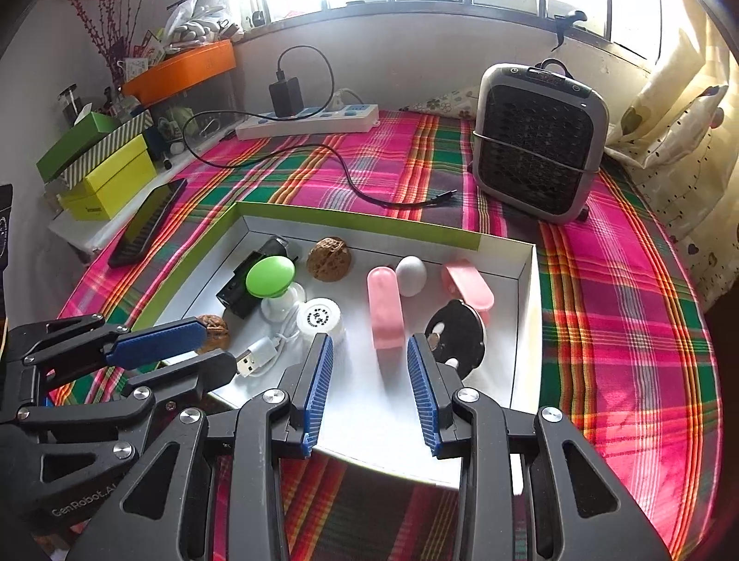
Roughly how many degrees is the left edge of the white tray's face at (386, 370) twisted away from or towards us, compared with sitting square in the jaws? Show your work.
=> Normal (right, down, forward): [-0.09, -0.61, -0.79]
Line between the fingertips: [1.00, 0.00, 0.01]
Result: 6° away.
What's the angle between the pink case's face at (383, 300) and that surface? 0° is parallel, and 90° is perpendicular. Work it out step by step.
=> Normal (right, down, forward): [-0.09, -0.54, -0.84]
Other normal: [-0.09, -0.61, -0.79]
Result: 5°.
